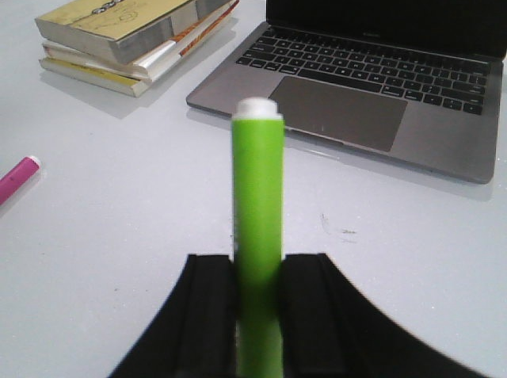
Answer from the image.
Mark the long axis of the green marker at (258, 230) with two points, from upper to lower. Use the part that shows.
(257, 97) and (258, 377)
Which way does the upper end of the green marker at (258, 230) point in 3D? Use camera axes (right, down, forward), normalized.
x=0.00, y=-0.98, z=-0.19
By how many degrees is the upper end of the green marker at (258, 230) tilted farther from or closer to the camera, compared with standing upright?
farther by 39 degrees
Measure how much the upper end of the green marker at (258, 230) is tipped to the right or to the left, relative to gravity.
right by 6 degrees
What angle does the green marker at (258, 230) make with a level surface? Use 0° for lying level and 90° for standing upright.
51 degrees
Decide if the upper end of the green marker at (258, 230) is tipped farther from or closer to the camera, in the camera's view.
closer
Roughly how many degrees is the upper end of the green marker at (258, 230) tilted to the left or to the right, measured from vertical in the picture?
0 degrees
